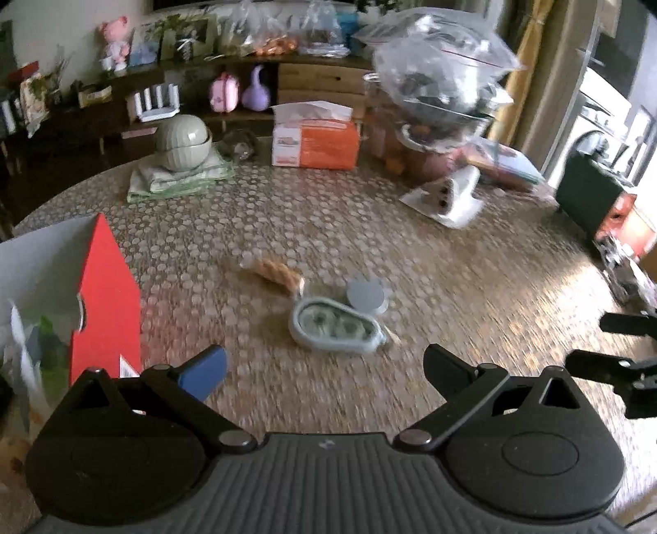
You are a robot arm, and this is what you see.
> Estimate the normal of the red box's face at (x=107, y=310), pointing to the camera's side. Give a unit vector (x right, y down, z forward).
(0.93, -0.18, 0.31)
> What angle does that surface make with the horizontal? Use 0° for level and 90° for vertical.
90 deg
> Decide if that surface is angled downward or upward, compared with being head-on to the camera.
Up
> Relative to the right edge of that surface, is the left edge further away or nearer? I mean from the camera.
Nearer
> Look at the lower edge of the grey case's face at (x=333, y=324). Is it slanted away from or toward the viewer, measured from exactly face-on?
Toward
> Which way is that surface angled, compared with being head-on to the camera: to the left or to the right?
Right
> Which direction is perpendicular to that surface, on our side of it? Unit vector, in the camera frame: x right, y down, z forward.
(0.14, -0.67, -0.72)
